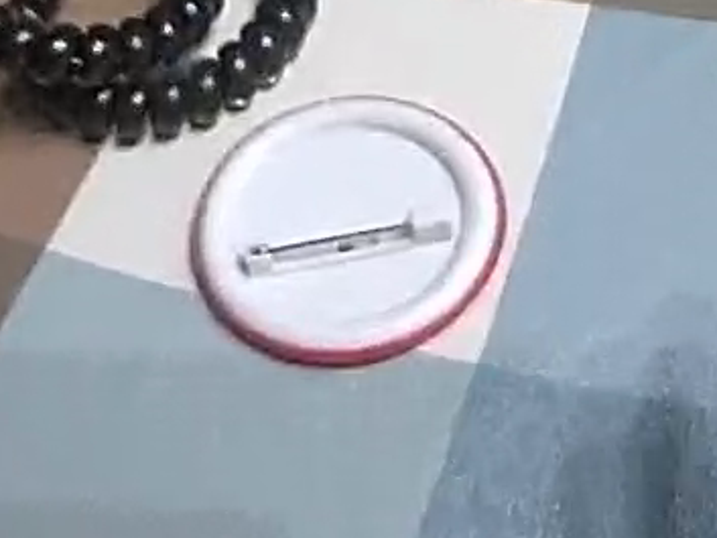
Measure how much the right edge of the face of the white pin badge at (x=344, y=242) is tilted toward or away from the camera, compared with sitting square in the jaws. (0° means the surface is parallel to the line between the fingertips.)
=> toward by 6°
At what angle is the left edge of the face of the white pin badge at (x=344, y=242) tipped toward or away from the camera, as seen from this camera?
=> away by 7°
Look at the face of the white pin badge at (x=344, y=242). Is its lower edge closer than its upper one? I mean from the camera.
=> yes
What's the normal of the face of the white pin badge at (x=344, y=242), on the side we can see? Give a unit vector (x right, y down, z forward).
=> (-0.10, -0.51, -0.86)
